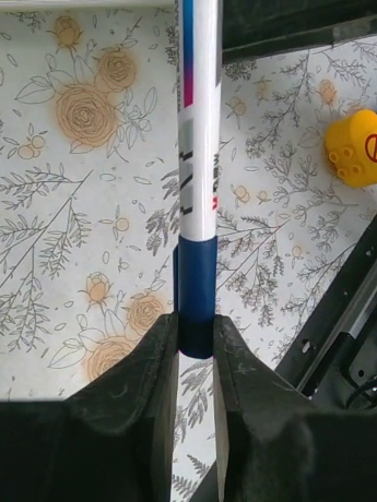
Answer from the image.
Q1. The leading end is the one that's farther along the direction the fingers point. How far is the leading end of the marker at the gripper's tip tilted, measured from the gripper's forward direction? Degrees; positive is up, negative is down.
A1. 65

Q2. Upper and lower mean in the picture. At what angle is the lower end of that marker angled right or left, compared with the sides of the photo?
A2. left by 1 degree

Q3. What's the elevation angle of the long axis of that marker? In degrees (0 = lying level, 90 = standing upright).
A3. 24 degrees

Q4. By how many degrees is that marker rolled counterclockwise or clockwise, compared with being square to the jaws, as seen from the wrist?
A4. clockwise by 1 degree

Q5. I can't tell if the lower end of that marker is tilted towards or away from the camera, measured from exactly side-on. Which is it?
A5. away

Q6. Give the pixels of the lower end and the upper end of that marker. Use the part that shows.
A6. (195, 358) and (199, 0)

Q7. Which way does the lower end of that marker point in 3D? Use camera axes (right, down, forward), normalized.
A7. [0.00, 0.92, 0.39]

